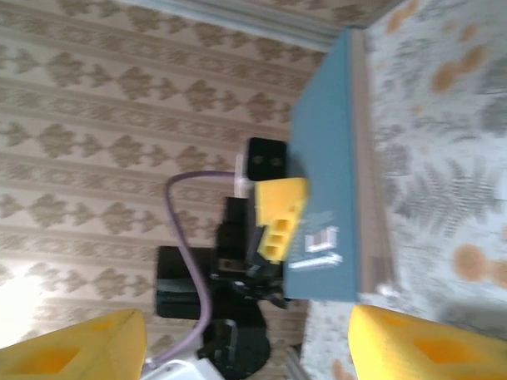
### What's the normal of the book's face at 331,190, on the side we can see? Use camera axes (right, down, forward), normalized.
[-0.96, -0.13, -0.23]

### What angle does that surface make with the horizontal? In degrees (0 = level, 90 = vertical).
1 degree

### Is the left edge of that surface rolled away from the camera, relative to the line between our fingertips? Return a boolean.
True

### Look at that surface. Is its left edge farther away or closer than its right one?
Farther away

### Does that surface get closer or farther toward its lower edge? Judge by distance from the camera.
Closer

